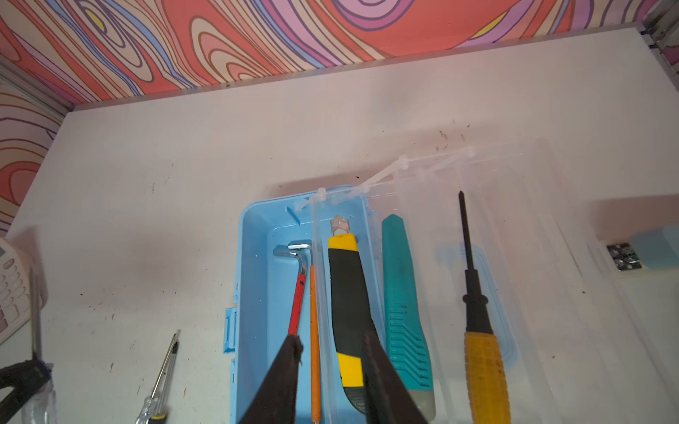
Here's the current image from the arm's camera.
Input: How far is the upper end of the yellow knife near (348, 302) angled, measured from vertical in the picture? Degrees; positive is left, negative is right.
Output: 4
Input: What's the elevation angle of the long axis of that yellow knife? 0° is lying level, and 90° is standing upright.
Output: 3°.
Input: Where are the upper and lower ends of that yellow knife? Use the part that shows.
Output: (342, 215) and (354, 413)
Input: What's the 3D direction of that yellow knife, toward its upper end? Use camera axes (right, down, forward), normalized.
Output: (-0.06, -0.90, 0.43)
